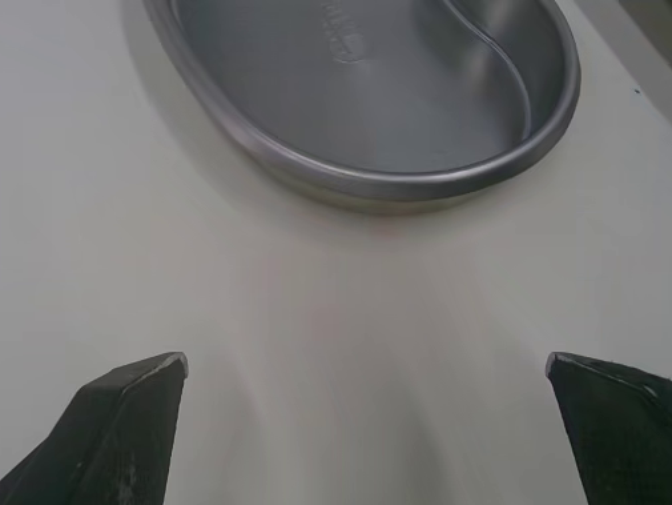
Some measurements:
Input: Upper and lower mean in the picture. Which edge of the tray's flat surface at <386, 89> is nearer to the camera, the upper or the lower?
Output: lower
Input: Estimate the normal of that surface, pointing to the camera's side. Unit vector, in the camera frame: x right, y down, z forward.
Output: [0.04, -0.46, -0.89]
